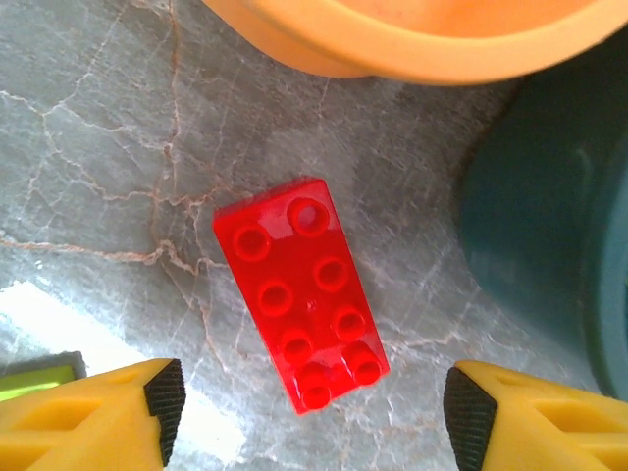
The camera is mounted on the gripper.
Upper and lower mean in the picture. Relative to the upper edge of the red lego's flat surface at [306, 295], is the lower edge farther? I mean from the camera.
Yes

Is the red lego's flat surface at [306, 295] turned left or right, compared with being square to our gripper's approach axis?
Right

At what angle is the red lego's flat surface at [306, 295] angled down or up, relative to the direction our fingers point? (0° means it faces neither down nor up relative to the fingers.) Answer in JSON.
{"direction": "up", "degrees": 13}

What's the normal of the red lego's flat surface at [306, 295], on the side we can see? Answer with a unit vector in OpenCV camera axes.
x=0.21, y=0.21, z=-0.96

